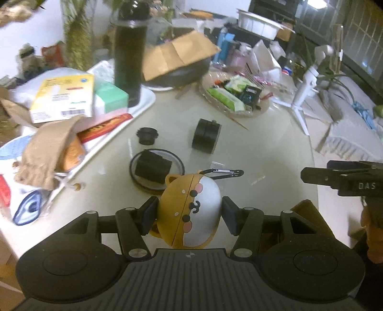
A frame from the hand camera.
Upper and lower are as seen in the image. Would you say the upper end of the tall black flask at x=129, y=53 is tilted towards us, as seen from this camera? yes
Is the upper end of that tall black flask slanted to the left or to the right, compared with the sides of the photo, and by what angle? 1 degree to the right
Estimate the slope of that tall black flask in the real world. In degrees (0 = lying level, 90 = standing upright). 87 degrees
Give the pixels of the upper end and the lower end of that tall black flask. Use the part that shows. x=132, y=0 and x=130, y=107
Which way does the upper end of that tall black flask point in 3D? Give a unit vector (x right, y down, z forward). (0.15, -0.67, -0.72)
